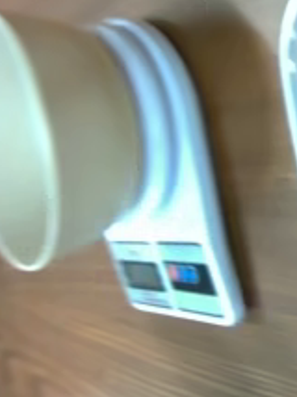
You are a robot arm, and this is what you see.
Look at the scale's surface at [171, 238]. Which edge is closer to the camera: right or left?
the right edge
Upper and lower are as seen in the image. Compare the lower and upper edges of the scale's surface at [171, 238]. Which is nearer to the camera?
the upper edge
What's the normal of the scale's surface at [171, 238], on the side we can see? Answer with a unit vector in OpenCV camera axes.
x=-0.85, y=0.32, z=-0.42
